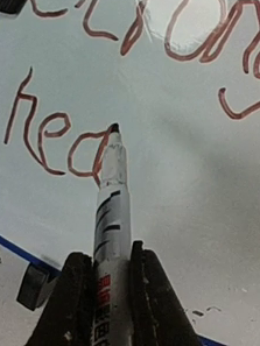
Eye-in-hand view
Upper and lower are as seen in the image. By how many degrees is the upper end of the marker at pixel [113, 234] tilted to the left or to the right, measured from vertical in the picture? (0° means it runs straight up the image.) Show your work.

Ends: upper [115, 124]; lower [110, 345]
Result: 1° right

